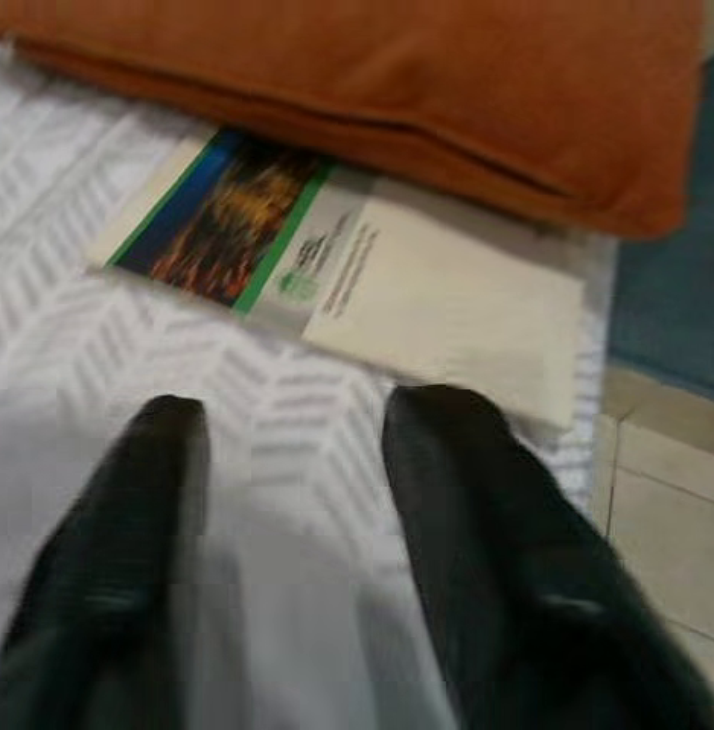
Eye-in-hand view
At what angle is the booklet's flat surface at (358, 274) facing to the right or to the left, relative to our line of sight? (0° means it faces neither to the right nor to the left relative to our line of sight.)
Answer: Right by 14°
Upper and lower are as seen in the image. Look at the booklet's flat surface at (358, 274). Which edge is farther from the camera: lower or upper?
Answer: Upper
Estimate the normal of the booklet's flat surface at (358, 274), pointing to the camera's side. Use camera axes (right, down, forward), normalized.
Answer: x=0.18, y=-0.57, z=-0.80
